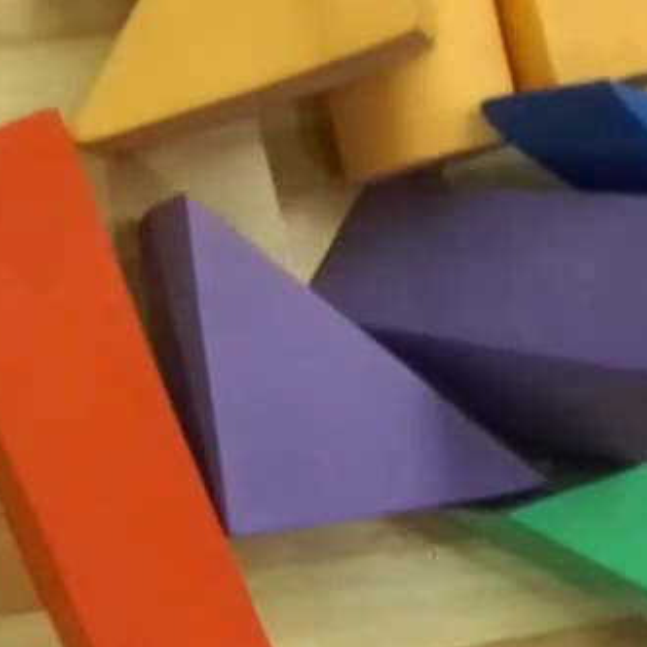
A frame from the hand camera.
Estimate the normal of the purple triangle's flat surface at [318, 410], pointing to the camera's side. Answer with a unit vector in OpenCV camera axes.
[0.38, -0.12, -0.92]
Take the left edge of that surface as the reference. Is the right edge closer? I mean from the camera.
nope
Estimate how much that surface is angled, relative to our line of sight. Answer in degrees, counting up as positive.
4
